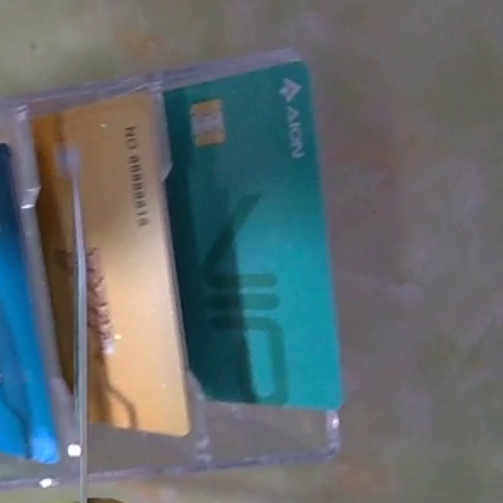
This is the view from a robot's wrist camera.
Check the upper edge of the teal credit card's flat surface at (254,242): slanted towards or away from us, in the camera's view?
towards
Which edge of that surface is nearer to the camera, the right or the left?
right
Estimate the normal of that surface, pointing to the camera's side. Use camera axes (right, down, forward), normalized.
(-0.35, 0.17, -0.92)
